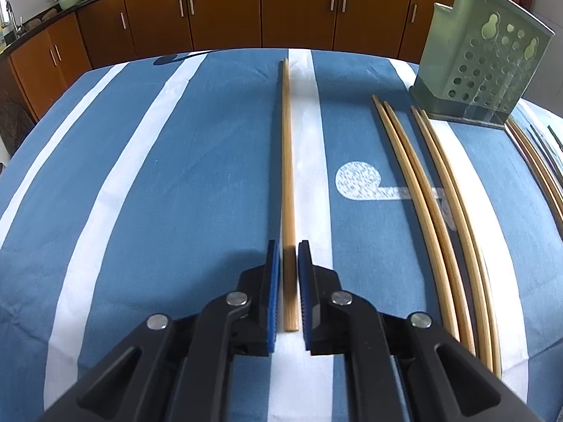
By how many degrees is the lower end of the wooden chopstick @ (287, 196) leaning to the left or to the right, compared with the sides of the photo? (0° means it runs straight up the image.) Right by 1°
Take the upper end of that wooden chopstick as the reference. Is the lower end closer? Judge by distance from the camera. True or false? True
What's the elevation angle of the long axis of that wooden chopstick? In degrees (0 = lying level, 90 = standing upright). 1°
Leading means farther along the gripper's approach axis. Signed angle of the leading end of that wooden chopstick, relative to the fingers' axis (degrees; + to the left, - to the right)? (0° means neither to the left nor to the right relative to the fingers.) 1
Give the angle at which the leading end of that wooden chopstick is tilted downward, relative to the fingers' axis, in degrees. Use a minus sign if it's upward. -35
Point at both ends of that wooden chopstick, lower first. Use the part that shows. (290, 332) and (285, 59)
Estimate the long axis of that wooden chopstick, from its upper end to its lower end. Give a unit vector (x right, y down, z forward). [0.00, 0.83, -0.56]
